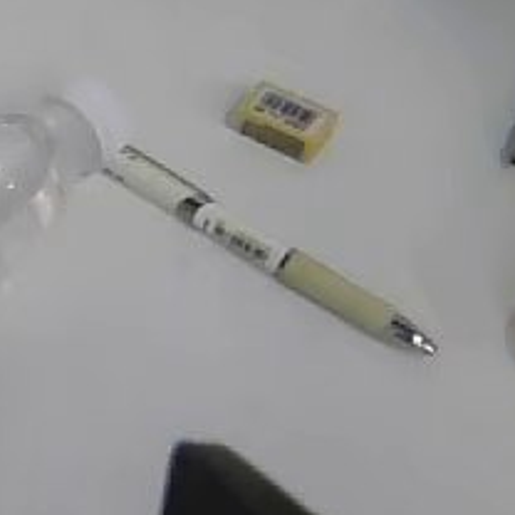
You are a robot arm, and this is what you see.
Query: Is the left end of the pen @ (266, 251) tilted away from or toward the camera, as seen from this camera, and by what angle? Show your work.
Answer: Ends: left (114, 158); right (434, 353)
Axis, right to left (right, down, forward): (-0.82, -0.53, 0.21)
Result: 12 degrees away.
